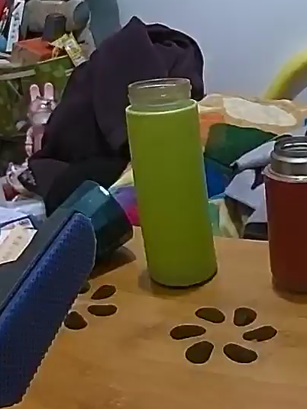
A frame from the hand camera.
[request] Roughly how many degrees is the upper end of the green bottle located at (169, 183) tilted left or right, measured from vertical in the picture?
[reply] left by 7°
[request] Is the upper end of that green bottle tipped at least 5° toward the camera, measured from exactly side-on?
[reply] yes
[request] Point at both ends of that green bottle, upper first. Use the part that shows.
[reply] (157, 79) and (185, 287)
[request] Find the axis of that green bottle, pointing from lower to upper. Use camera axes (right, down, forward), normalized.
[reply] x=-0.13, y=-0.93, z=-0.36
